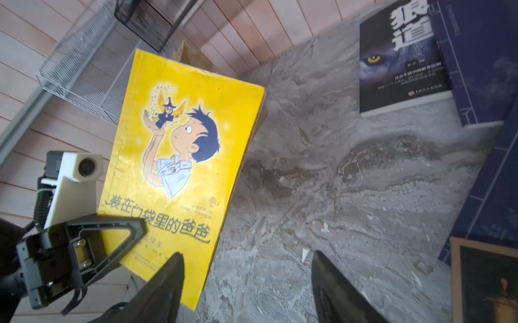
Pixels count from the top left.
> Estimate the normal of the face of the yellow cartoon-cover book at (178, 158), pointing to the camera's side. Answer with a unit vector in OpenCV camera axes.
x=-0.19, y=0.02, z=-0.98
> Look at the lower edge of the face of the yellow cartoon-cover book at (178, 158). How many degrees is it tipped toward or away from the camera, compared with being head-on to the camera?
0°.
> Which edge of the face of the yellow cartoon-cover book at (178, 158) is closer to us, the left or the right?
Right.
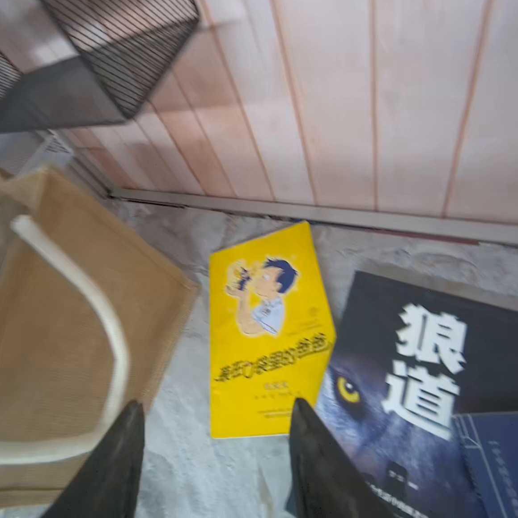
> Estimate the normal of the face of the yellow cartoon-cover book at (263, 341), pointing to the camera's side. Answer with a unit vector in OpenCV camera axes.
x=-0.33, y=-0.47, z=-0.82
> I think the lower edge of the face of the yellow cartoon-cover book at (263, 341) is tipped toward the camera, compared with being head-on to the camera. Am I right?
Yes.
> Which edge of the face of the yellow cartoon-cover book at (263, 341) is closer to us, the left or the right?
Right.
